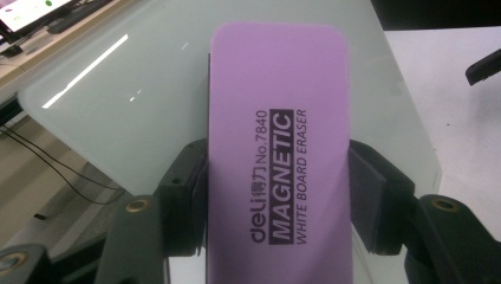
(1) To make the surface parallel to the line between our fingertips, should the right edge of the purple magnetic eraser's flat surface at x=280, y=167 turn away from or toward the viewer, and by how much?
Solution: Turn it 5° toward the viewer.
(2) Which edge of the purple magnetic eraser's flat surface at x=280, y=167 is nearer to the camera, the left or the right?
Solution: Left.
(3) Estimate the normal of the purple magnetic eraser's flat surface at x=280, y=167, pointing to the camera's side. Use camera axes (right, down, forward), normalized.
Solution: (0.09, -0.07, -0.99)
